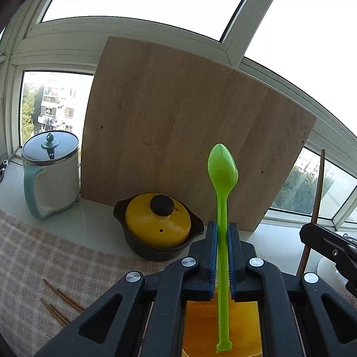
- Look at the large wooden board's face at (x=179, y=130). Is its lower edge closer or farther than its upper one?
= Farther.
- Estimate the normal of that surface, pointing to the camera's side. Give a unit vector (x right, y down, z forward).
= (0.01, 0.48, -0.88)
